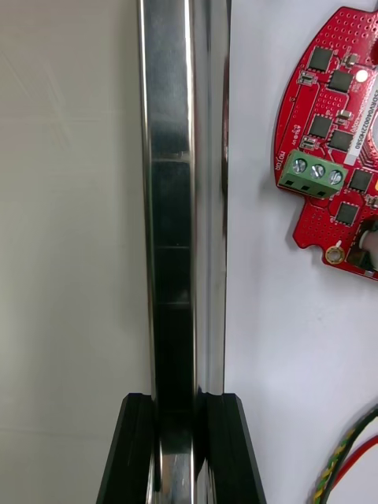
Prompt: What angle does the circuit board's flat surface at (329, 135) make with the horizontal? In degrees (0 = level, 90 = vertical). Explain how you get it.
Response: Normal (right, down, forward): [-0.04, 0.21, -0.98]
Up: [-0.05, 0.22, -0.97]
Result: 1°

